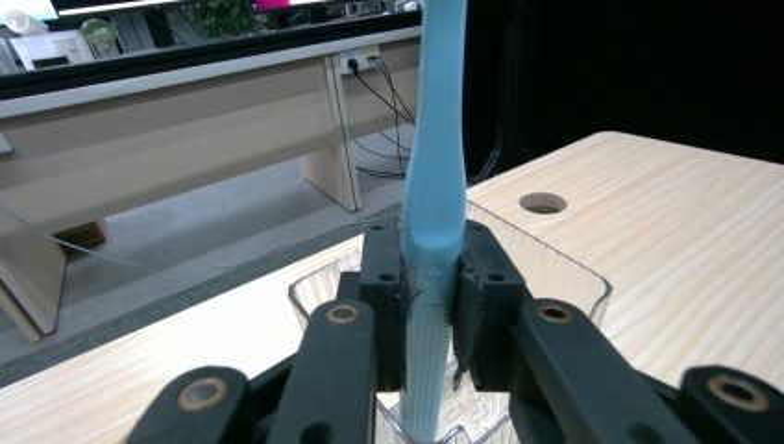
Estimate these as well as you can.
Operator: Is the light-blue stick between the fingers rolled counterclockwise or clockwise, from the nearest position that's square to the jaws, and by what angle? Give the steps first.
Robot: Ends: upper 447,0; lower 421,441
Axis, lower to upper (right, down, forward): x=0.02, y=-0.95, z=-0.31
Fingers: x=0.00, y=-0.32, z=0.95
Result: 1 deg clockwise
